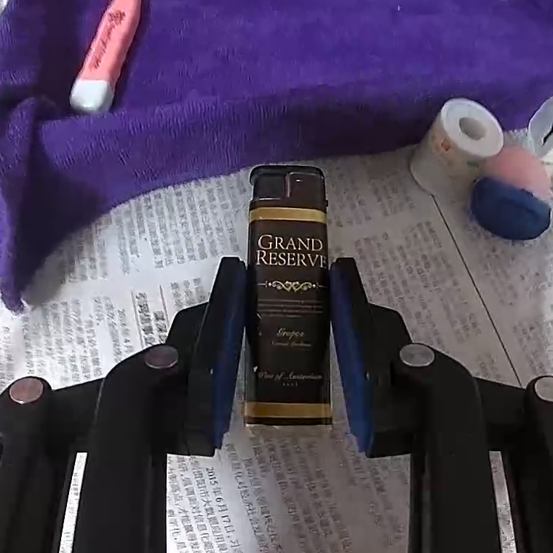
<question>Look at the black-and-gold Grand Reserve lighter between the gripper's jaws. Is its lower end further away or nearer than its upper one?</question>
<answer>nearer</answer>
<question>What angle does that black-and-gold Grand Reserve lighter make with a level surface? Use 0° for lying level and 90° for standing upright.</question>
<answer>5°</answer>
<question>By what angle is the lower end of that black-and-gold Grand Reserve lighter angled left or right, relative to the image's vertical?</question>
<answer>0°</answer>
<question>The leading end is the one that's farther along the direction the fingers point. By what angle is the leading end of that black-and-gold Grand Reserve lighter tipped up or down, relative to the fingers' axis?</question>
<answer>up by 45°</answer>
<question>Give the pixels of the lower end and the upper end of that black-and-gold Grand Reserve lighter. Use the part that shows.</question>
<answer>x=290, y=426 and x=289, y=164</answer>
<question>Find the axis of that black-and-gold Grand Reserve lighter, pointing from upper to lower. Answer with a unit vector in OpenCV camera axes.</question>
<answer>[-0.01, 0.97, -0.24]</answer>
